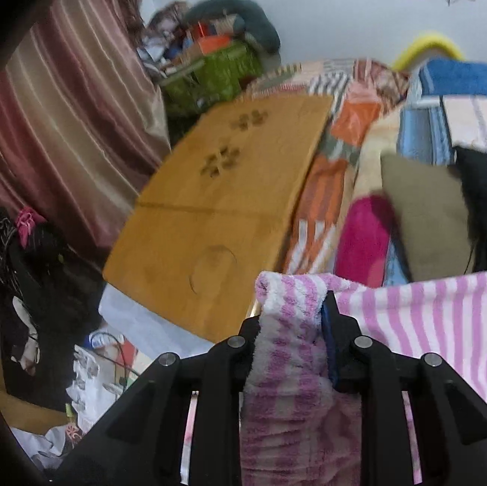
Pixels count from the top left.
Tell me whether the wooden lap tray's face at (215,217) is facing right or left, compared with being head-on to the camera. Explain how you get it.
Normal (right, down, forward): (-0.38, -0.48, -0.79)
Result: Left.
